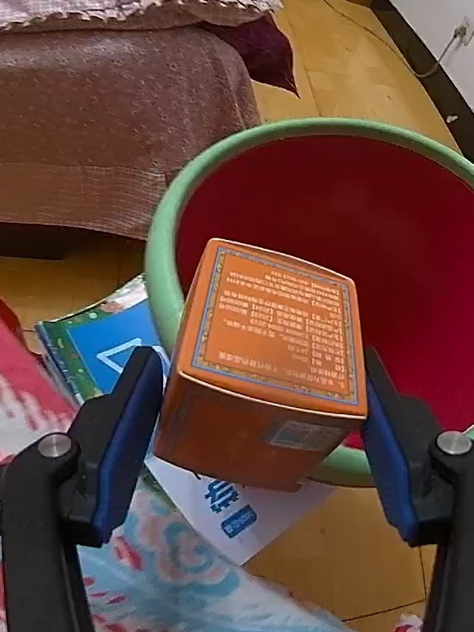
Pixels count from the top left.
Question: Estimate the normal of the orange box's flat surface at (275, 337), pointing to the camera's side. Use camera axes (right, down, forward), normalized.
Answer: [0.24, -0.58, -0.78]

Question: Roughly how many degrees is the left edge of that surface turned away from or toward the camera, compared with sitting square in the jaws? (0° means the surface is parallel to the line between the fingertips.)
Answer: toward by 15°

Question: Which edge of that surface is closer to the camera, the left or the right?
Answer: left

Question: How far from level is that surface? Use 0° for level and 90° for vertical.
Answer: 8°

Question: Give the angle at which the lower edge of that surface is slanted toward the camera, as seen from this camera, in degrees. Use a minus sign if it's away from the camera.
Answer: 35

